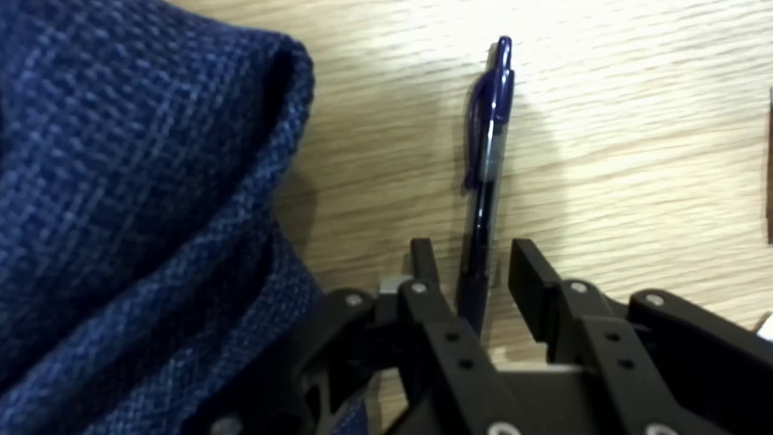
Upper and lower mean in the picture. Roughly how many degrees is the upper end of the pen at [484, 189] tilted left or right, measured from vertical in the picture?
right by 6 degrees
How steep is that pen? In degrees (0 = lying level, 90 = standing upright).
1 degree
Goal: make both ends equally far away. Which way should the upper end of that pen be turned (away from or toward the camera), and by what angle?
turn it away from the camera by 9 degrees
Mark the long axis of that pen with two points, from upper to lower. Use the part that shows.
[499, 36] and [470, 334]
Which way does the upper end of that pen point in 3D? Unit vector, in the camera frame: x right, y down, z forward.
x=0.05, y=-0.97, z=-0.22
